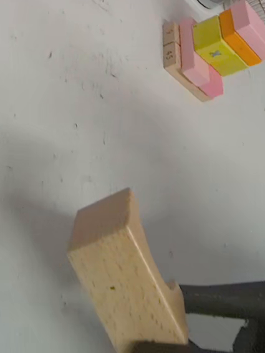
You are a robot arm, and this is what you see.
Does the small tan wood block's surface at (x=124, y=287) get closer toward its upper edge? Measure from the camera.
Yes
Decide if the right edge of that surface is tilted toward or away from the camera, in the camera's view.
Toward
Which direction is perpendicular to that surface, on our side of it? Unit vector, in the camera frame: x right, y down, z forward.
(-0.11, 0.50, -0.86)
